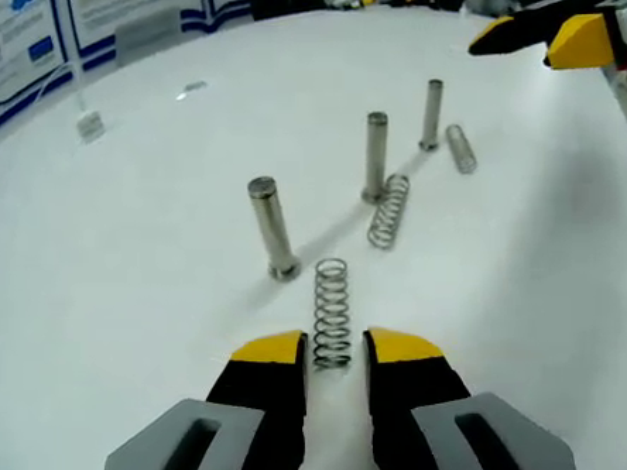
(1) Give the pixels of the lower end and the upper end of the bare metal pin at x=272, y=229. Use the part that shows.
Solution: x=288, y=280 and x=257, y=177
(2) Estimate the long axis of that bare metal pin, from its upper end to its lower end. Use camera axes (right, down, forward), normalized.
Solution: [0.10, 0.65, 0.75]
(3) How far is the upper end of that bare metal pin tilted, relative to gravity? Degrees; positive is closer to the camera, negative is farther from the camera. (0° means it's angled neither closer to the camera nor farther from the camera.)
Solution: 1
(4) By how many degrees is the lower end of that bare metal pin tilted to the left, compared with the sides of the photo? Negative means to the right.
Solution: -17
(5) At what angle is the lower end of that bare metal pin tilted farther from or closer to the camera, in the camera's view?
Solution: 48 degrees farther from the camera.
